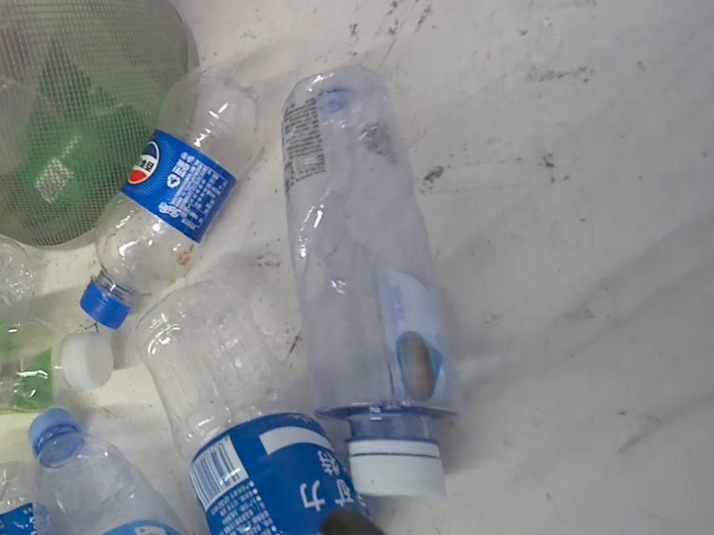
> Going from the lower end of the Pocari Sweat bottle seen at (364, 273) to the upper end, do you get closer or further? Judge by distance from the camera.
further
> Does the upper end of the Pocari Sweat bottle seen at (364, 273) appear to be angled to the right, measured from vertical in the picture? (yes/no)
no
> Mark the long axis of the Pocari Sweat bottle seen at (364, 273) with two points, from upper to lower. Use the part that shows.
(327, 71) and (405, 496)
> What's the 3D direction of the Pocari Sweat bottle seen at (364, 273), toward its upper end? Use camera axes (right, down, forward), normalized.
x=-0.14, y=-0.94, z=0.30
